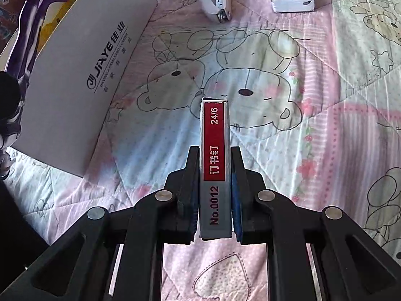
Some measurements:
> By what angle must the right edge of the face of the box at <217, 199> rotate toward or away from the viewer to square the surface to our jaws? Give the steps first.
Normal (right, down, forward): [-0.04, -0.17, -0.99]
Line between the fingertips: [1.00, 0.01, -0.05]
Result: Turn it 1 degree toward the viewer
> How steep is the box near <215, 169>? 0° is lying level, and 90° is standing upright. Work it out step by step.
Ends: lower <215, 239>; upper <214, 98>
Axis, upper to lower (right, down, forward): [-0.01, 0.98, -0.20]
Up: [-0.33, -0.29, -0.90]
Result: 5 degrees
